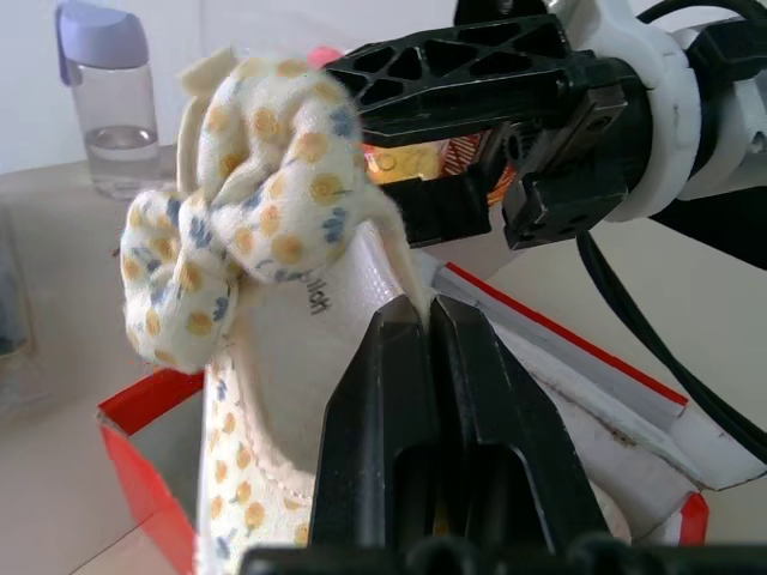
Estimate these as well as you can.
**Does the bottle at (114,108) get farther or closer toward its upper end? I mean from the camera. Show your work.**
Ends: upper (91,3); lower (133,199)
Axis, lower to upper (right, down, forward): (0.20, -0.68, -0.71)
Result: Closer

